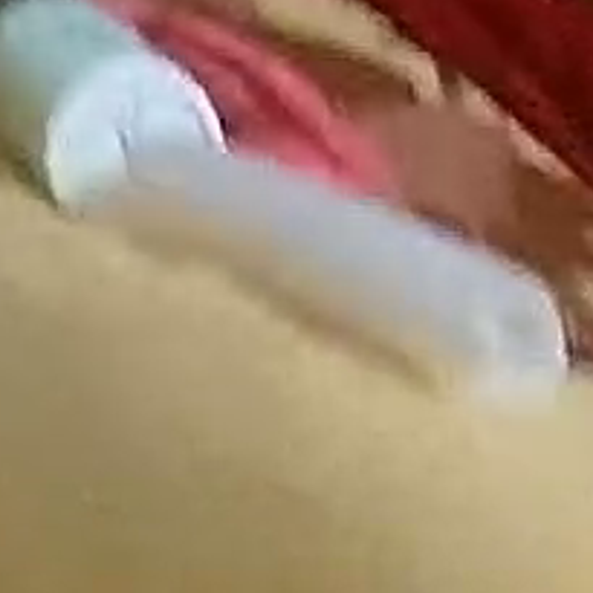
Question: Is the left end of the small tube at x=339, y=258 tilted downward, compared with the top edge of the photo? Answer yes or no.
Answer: No

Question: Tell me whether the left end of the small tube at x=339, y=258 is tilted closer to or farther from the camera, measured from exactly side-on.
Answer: Farther from the camera

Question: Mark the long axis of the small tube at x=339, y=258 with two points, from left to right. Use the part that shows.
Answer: x=102, y=160 and x=568, y=370

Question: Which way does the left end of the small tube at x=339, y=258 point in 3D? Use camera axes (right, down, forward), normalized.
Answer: [-0.71, -0.30, 0.64]

